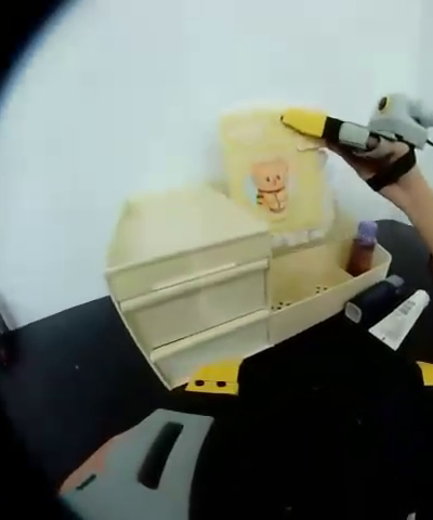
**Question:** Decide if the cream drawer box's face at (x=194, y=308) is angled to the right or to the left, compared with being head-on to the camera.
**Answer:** to the right

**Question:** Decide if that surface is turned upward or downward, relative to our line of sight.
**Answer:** downward

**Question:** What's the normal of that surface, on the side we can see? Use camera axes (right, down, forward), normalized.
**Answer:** [0.33, 0.49, -0.81]

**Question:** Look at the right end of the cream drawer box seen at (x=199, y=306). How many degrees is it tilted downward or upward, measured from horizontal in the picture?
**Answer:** 20° upward

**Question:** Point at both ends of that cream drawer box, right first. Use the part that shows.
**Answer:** (x=274, y=279) and (x=127, y=331)

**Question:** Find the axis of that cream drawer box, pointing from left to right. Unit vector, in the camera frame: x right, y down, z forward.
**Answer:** [0.94, -0.26, 0.22]

